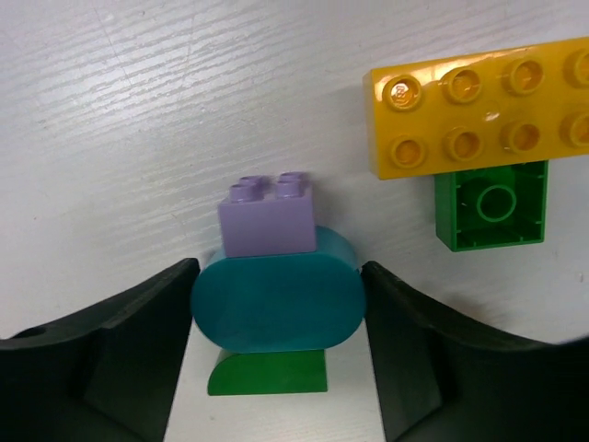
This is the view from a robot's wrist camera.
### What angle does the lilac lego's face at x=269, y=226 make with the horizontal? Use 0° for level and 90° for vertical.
1 degree

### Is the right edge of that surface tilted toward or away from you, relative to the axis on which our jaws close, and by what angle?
4 degrees toward me

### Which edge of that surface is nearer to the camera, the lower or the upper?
the upper edge

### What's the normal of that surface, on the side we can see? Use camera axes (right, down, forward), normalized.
x=-0.06, y=0.27, z=-0.96

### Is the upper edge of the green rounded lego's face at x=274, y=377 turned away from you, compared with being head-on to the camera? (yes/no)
no

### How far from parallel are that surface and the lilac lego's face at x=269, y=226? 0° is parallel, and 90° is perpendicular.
2 degrees

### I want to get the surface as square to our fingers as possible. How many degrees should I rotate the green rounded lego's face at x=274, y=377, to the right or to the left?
turn it 4 degrees to the right

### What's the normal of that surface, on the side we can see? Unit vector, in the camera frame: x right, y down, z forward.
x=-0.05, y=0.24, z=-0.97

